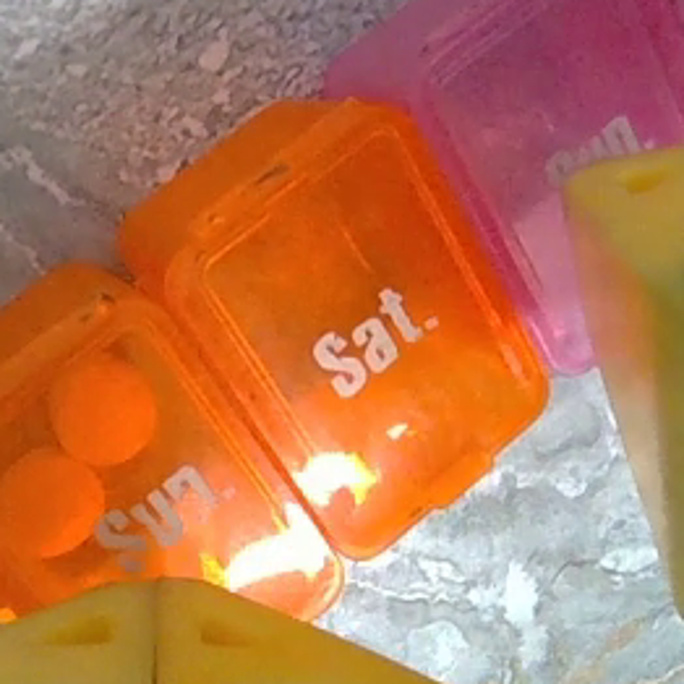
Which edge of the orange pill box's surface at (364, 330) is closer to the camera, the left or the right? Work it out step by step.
Normal (right, down, forward): (0.45, 0.20, -0.87)
Result: Left.
